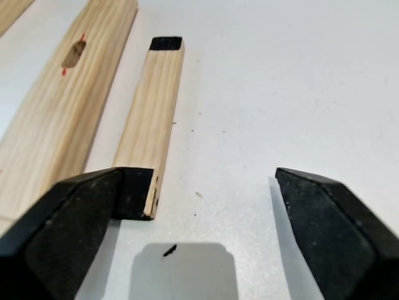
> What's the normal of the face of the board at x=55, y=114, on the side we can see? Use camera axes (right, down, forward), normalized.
(-0.04, -0.48, -0.88)
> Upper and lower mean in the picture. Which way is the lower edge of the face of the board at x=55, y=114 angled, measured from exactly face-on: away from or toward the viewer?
Toward.
